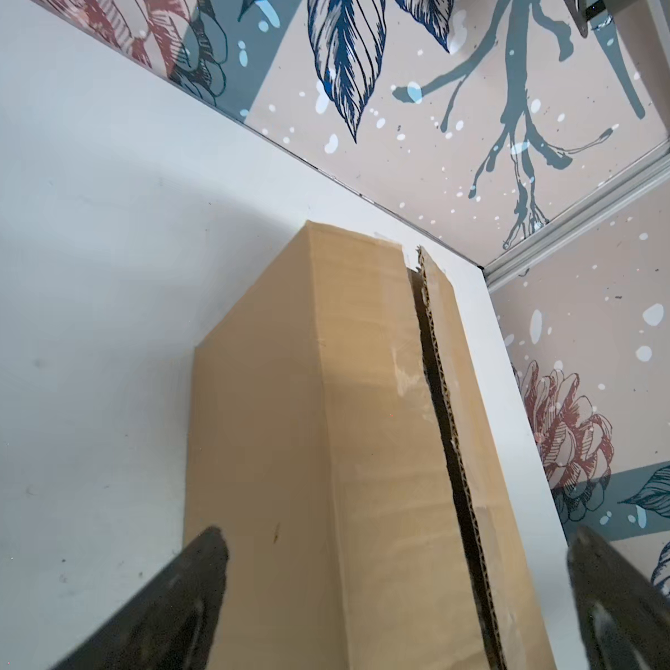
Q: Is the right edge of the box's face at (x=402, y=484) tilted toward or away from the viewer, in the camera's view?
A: away from the viewer
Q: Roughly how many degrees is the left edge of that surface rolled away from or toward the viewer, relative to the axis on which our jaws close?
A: 39 degrees toward the viewer
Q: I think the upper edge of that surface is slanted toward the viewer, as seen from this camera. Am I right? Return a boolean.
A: false
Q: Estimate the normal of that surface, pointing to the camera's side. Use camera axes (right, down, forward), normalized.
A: x=0.53, y=-0.41, z=-0.74
